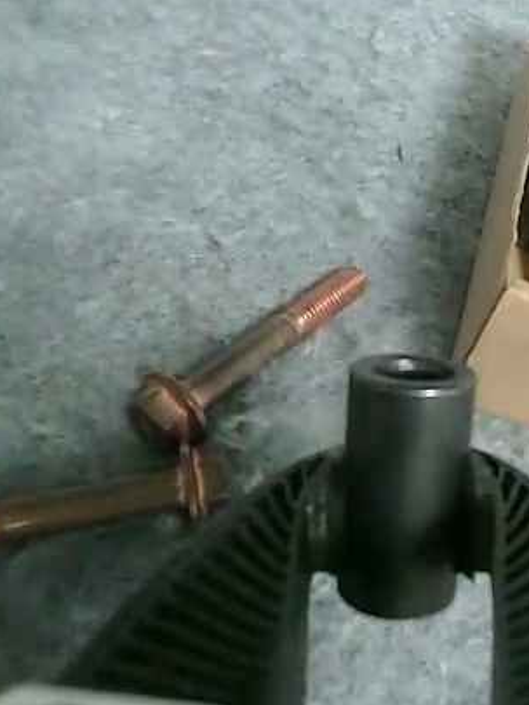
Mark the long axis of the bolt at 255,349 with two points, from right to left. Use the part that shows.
362,271 and 138,434
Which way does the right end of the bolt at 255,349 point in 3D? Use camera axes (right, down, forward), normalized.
x=0.68, y=-0.51, z=0.53
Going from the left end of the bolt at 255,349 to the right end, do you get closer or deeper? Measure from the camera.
deeper
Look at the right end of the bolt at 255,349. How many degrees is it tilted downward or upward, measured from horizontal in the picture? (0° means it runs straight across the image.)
up by 36 degrees
